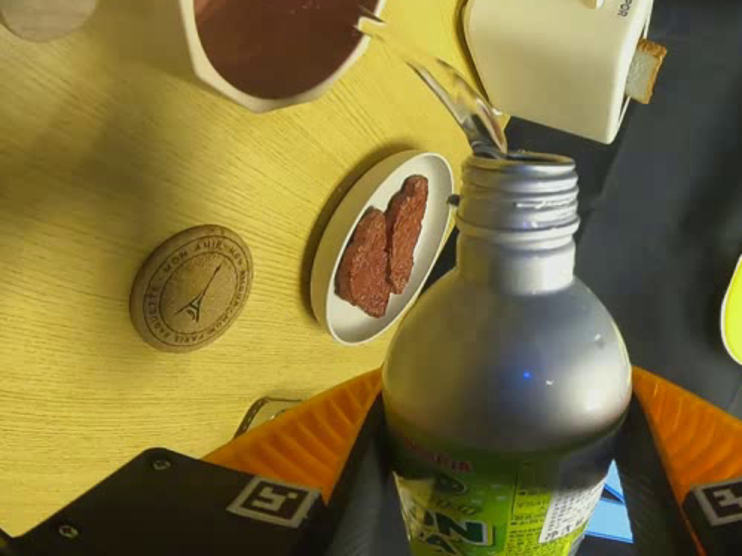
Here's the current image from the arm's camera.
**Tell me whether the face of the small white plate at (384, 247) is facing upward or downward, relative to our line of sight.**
downward

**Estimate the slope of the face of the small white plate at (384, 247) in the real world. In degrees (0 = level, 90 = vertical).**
3°

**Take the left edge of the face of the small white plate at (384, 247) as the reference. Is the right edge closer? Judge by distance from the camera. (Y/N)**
N

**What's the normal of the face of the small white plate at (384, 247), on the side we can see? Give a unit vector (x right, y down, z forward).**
x=0.84, y=0.32, z=-0.45

